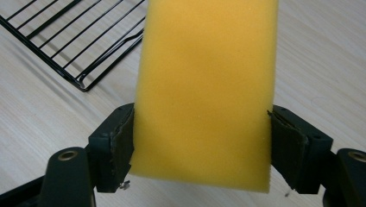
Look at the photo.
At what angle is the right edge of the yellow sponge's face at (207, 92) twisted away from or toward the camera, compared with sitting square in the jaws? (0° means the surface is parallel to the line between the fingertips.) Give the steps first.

Normal (right, down, forward): [-0.05, -0.04, -1.00]
Line between the fingertips: [1.00, 0.01, 0.01]
Result: toward by 3 degrees

